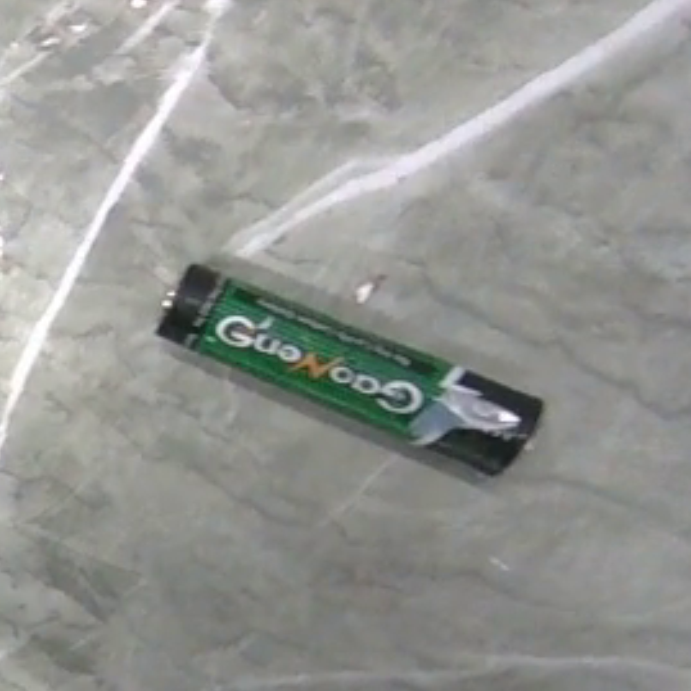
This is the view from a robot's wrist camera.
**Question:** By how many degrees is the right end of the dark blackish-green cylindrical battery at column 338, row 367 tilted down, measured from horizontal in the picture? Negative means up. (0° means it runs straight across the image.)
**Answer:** 22

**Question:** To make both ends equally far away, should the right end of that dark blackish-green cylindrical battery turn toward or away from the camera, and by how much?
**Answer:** Turn it 7 deg toward the camera

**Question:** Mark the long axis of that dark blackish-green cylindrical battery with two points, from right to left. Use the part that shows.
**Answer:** column 527, row 444 and column 169, row 299

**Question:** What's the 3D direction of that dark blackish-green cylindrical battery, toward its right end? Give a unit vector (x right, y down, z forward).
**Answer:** (0.89, 0.43, 0.11)

